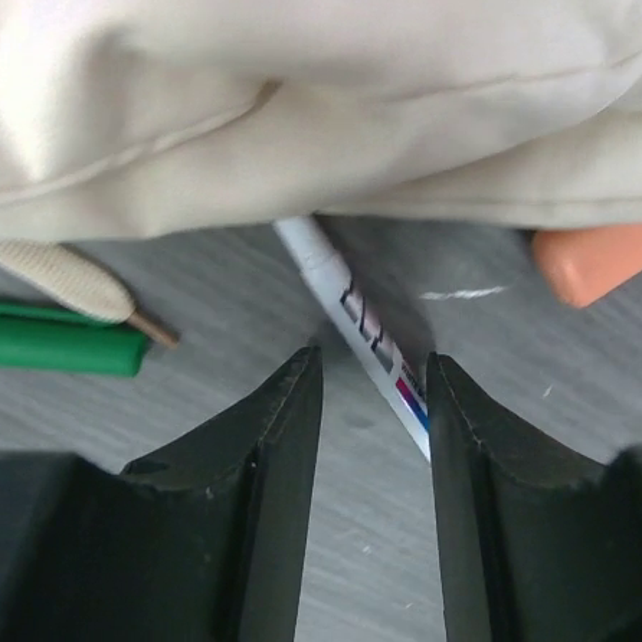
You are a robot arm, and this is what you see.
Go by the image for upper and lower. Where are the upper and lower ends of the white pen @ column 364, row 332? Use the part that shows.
column 289, row 213 and column 439, row 452
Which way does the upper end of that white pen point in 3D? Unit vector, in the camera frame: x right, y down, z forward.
x=-0.52, y=-0.78, z=-0.35
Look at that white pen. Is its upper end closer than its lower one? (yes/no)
yes
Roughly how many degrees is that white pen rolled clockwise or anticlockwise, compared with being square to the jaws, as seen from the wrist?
anticlockwise by 32 degrees
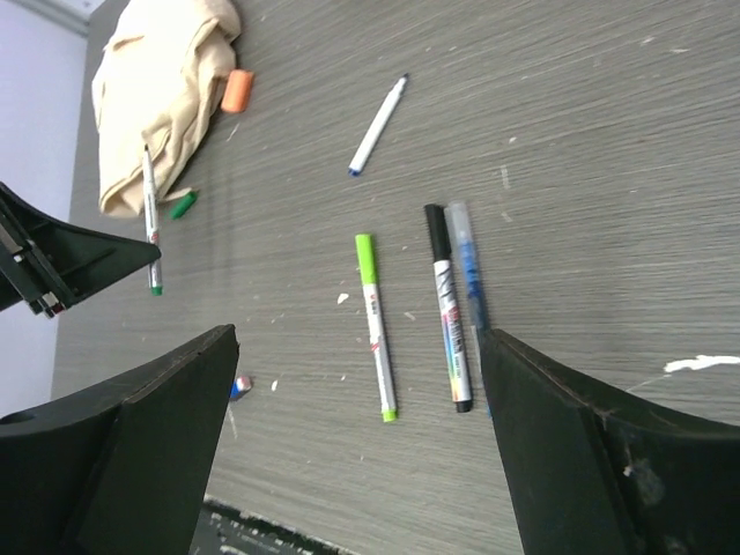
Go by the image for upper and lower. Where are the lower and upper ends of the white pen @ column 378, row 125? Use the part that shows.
column 351, row 175 and column 406, row 73
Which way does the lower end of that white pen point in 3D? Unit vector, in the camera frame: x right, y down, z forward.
x=-0.49, y=0.84, z=0.21
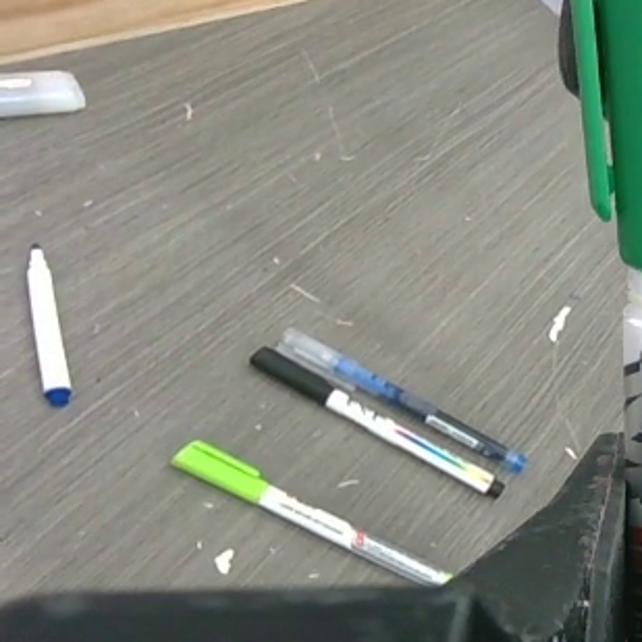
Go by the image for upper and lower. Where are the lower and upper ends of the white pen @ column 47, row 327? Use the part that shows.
column 59, row 406 and column 34, row 246
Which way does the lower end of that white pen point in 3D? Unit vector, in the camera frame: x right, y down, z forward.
x=0.23, y=0.80, z=-0.55
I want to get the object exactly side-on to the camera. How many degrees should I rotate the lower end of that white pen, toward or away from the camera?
turn it away from the camera by 36 degrees
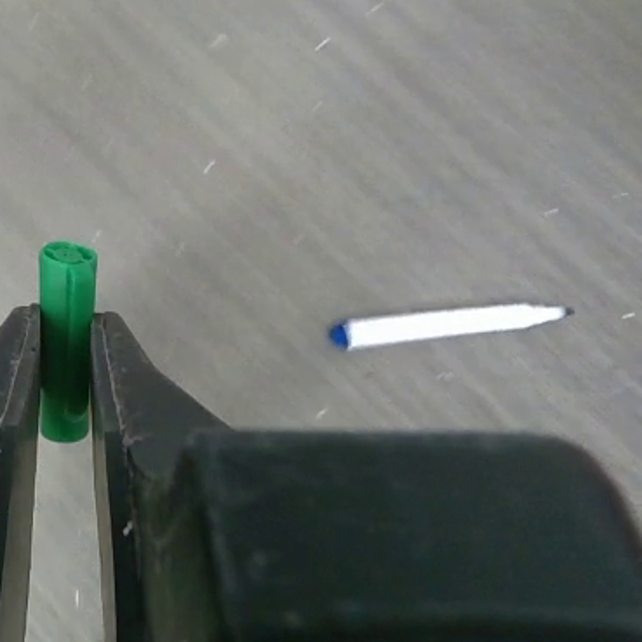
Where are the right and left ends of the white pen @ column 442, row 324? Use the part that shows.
column 571, row 311 and column 329, row 336
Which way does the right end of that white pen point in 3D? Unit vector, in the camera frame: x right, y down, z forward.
x=0.94, y=-0.12, z=0.32
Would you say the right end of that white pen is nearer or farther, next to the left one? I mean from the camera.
farther
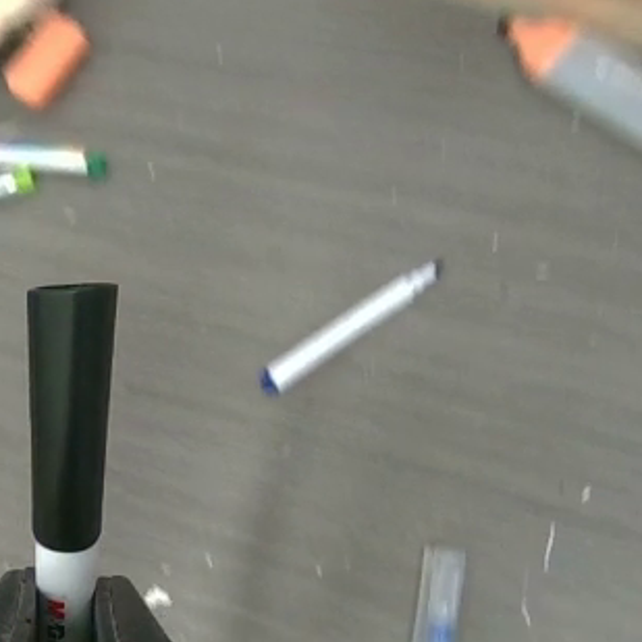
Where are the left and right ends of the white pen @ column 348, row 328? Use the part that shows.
column 261, row 387 and column 442, row 264
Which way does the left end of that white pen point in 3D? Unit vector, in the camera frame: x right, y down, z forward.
x=-0.81, y=0.55, z=-0.23
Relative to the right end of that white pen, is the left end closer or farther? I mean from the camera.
closer
